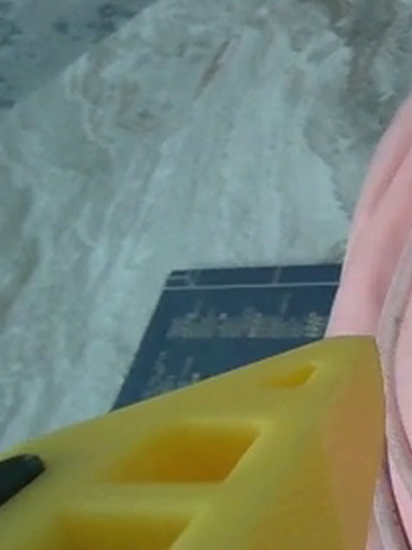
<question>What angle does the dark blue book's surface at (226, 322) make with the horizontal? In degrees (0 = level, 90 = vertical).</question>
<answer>3 degrees</answer>
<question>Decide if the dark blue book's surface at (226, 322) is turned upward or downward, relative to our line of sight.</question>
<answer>up</answer>
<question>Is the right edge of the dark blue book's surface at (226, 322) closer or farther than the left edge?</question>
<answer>closer</answer>
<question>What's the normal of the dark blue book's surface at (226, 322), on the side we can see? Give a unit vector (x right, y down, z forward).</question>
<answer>(-0.62, -0.46, -0.64)</answer>
